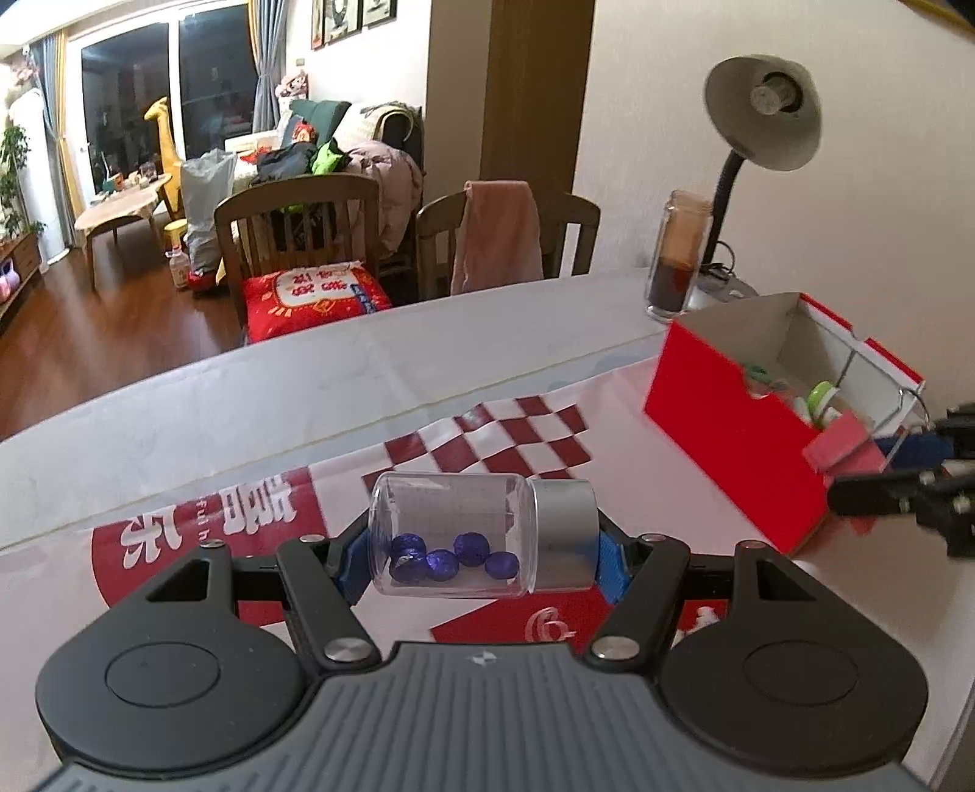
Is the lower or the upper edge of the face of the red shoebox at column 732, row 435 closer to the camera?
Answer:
upper
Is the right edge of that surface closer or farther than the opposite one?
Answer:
closer
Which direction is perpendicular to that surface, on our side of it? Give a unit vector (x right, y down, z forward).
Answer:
[-0.89, 0.25, -0.37]
